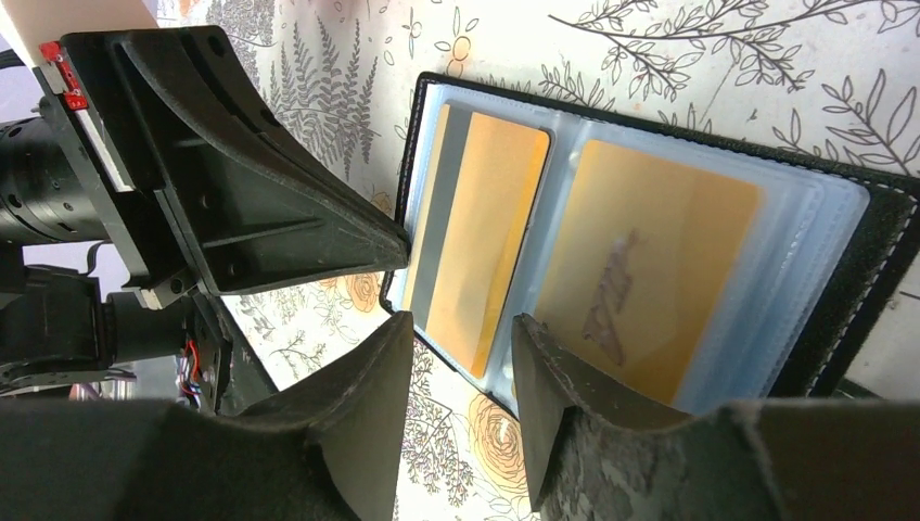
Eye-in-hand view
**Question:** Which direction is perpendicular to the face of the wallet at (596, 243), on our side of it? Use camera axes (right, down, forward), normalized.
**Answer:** (-0.73, 0.02, -0.68)

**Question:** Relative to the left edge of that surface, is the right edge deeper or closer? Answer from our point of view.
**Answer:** Closer.

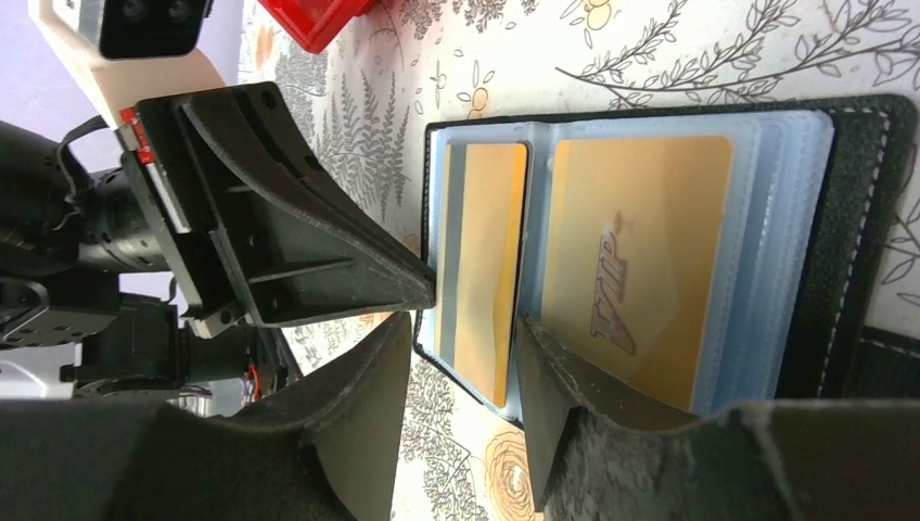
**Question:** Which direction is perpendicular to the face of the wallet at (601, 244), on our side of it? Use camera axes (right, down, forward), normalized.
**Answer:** (-0.82, 0.04, -0.57)

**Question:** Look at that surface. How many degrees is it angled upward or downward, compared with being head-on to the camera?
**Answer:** Down by 1 deg.

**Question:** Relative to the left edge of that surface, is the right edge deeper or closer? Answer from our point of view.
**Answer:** Closer.

